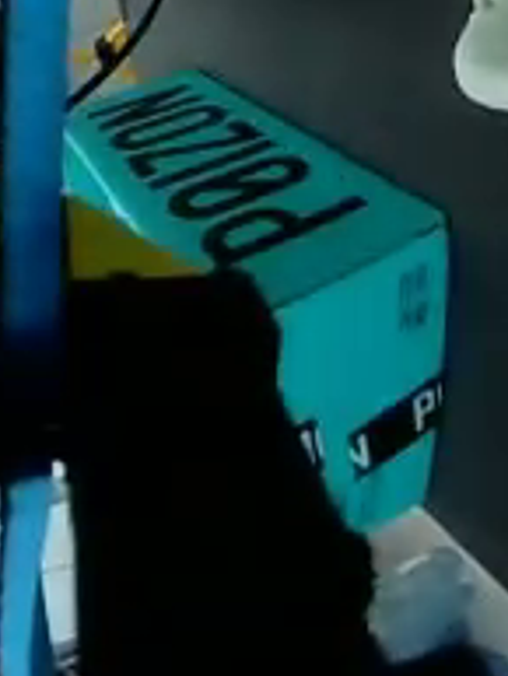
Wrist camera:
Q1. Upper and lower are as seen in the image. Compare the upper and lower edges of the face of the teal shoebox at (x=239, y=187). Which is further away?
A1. Upper.

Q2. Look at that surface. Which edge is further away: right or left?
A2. Left.

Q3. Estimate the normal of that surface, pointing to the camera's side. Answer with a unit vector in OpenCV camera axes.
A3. [-0.11, -0.75, -0.65]

